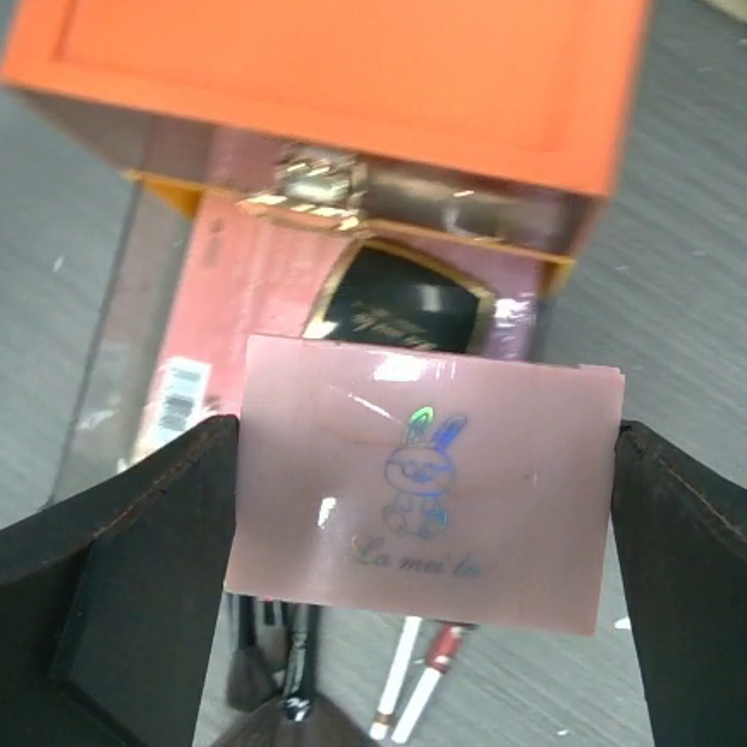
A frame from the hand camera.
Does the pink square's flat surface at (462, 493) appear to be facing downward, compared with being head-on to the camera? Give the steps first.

Normal (right, down, forward): [0.05, 0.08, -1.00]
Result: Yes

